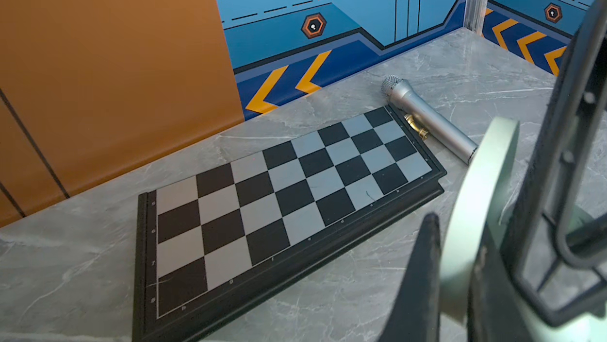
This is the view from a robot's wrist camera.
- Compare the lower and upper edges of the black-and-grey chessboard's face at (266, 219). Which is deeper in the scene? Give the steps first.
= Normal (right, down, forward): x=-0.14, y=-0.65, z=-0.74
Result: the upper edge
